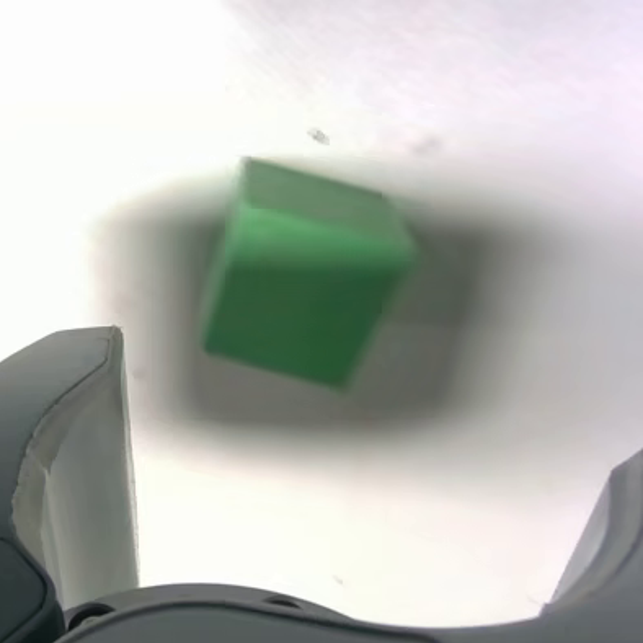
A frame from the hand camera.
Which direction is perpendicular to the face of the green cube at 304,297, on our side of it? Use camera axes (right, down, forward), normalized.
x=0.09, y=0.46, z=-0.89
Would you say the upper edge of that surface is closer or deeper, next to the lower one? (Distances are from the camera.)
closer
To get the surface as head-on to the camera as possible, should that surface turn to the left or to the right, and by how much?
turn it left by 4°
